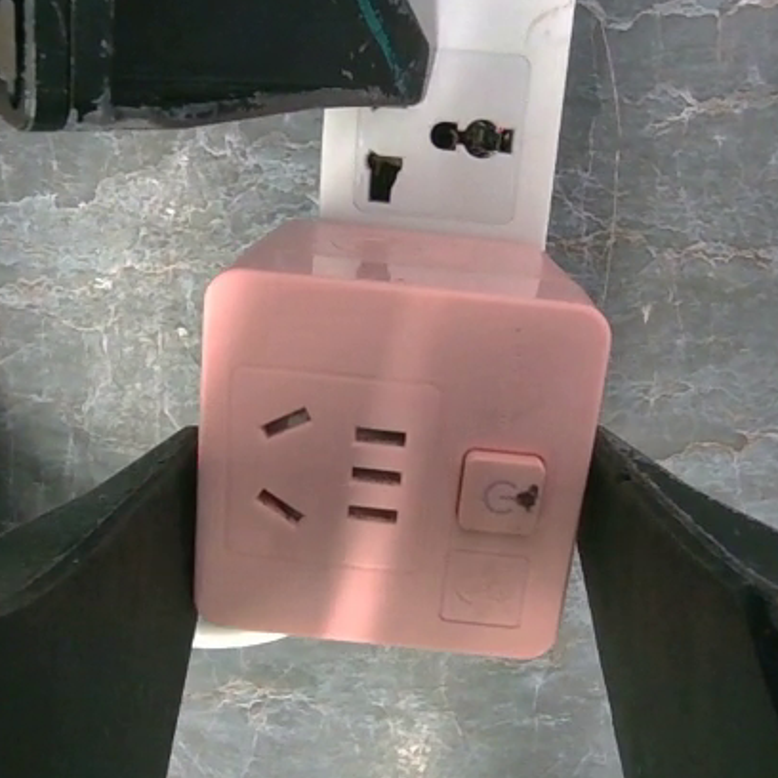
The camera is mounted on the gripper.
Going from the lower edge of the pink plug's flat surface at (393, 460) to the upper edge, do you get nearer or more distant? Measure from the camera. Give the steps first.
Normal (right, down, forward): x=-0.06, y=0.30, z=-0.95
Result: Nearer.

